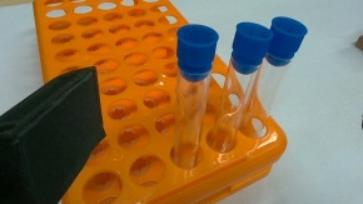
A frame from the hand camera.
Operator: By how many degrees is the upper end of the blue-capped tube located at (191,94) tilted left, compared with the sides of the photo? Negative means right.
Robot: -6
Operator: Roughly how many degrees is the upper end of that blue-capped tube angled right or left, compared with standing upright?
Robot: 0 degrees
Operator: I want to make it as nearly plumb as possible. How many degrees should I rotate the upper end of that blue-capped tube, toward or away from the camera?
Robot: turn it toward the camera by 2 degrees
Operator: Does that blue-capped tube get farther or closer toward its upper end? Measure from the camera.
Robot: closer
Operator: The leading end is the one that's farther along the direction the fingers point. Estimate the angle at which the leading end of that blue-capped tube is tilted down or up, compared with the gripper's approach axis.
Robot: down by 69 degrees
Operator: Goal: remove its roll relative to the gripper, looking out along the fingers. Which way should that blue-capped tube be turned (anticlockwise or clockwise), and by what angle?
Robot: turn it anticlockwise by 6 degrees
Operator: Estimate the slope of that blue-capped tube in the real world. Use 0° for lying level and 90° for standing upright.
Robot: 88 degrees
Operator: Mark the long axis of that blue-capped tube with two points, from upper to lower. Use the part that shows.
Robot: (198,25) and (184,168)
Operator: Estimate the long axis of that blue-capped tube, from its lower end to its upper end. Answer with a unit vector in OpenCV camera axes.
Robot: x=0.04, y=-0.69, z=-0.72
